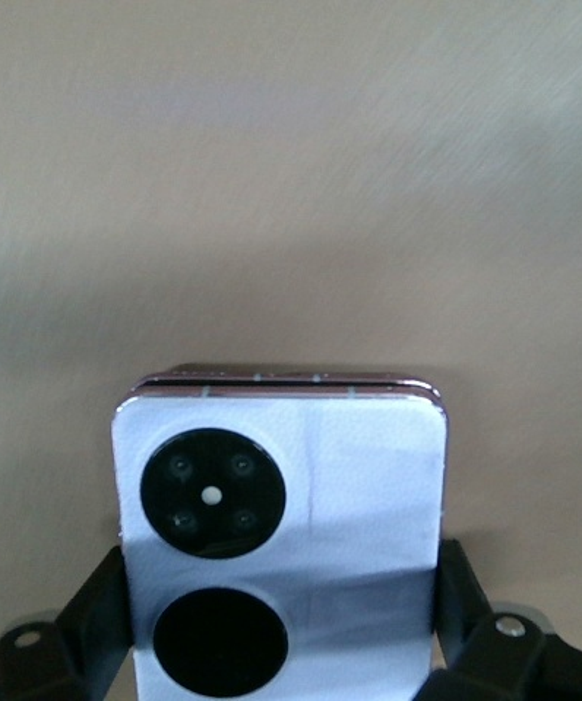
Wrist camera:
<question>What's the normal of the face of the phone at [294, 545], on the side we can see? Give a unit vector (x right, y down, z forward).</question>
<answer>(0.00, 0.22, -0.97)</answer>
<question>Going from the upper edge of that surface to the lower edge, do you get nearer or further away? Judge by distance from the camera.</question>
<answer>further away</answer>
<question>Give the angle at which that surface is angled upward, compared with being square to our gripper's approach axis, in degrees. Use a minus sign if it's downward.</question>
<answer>-7</answer>
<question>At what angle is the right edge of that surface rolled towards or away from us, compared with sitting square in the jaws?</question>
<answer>3 deg away from us</answer>
